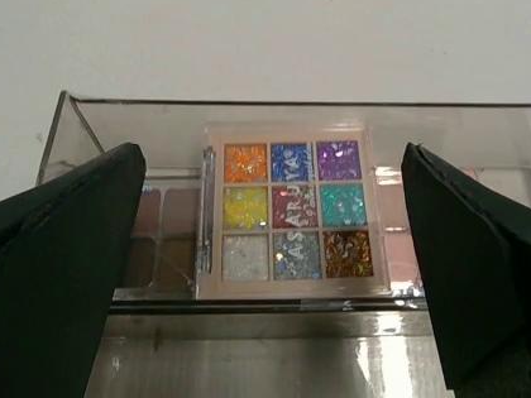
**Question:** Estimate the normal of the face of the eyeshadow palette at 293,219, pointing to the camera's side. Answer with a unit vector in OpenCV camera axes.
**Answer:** (-0.01, -0.34, -0.94)

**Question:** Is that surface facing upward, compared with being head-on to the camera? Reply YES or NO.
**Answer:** YES

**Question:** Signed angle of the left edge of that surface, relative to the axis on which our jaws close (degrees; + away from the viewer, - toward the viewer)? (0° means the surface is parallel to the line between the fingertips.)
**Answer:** -2

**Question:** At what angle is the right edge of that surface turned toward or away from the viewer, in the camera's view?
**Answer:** 3 degrees away

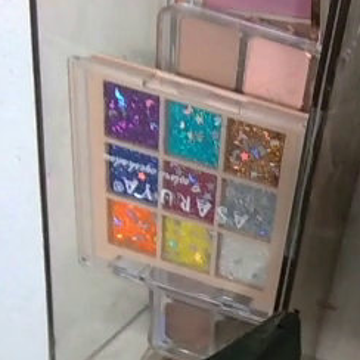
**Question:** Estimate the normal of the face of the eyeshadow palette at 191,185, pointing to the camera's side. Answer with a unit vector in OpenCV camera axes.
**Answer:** (-0.48, 0.36, -0.80)

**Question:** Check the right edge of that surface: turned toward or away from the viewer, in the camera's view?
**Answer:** toward

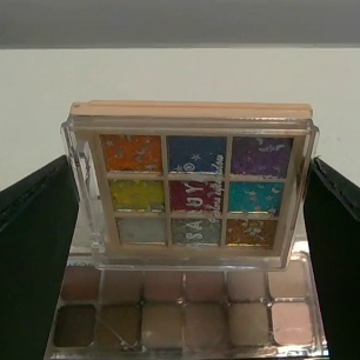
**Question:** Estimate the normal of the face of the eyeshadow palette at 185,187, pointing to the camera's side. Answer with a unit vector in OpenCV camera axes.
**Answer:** (-0.06, 0.70, -0.71)

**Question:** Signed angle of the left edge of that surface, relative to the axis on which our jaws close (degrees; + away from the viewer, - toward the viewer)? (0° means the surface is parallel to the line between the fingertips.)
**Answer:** 0

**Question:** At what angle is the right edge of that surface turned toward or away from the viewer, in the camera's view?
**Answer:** 4 degrees toward

